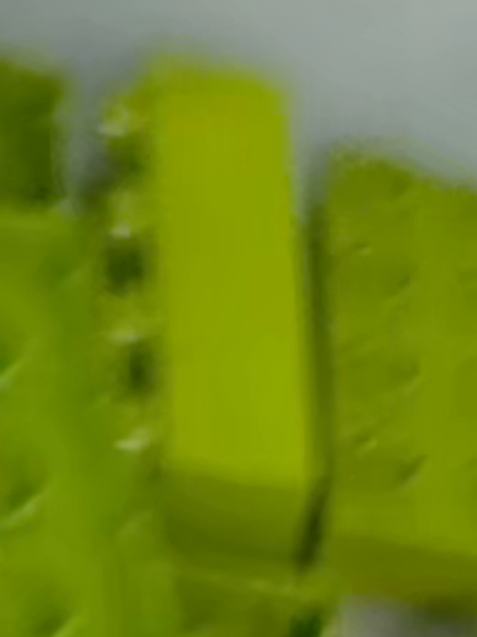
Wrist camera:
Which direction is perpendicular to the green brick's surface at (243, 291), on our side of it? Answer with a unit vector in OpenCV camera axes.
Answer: x=0.21, y=-0.54, z=-0.81
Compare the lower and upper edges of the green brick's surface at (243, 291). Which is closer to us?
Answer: the lower edge
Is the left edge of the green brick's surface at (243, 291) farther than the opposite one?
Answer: nope
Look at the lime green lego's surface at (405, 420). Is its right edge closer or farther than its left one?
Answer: farther
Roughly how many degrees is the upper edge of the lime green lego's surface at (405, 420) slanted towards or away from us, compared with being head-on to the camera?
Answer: 32 degrees away from us
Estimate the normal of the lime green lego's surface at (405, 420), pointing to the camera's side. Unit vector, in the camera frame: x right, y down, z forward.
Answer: x=0.19, y=-0.54, z=-0.82
